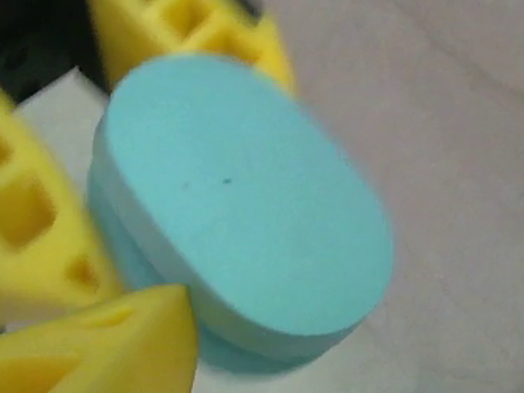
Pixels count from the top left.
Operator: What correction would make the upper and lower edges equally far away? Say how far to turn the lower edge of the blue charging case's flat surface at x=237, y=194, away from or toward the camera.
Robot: Turn it 30° away from the camera
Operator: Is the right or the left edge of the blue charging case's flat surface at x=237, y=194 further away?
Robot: Right
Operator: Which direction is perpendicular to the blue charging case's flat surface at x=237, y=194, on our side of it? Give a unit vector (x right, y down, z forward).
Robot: (0.22, -0.49, -0.84)
